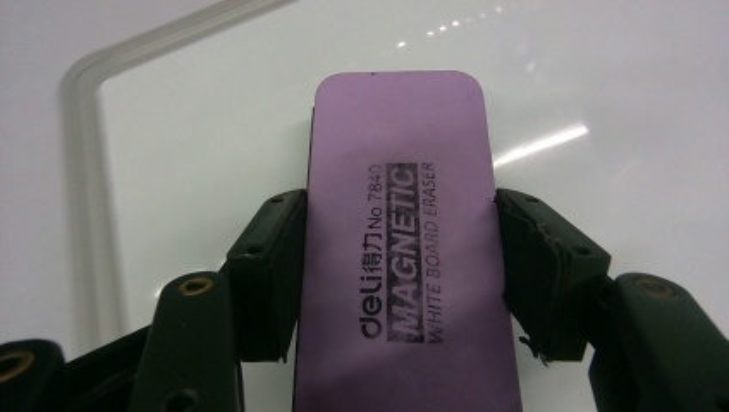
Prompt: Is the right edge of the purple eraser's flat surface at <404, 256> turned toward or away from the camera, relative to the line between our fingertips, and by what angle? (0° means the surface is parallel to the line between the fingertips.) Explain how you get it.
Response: Normal (right, down, forward): (-0.03, -0.36, -0.93)
Line between the fingertips: (1.00, 0.00, 0.00)
Result: toward by 2°

